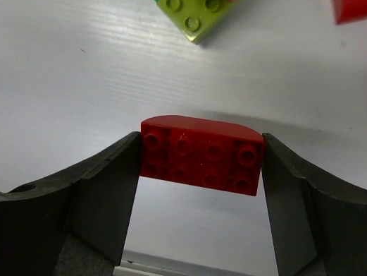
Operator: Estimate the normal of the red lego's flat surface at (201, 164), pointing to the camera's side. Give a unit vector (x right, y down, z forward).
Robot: [-0.23, 0.40, -0.89]
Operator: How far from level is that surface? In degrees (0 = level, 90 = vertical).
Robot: 10°
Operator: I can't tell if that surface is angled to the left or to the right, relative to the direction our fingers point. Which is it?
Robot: left
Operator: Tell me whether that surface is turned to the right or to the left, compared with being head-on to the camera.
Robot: left
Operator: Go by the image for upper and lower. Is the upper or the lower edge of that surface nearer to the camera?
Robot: upper
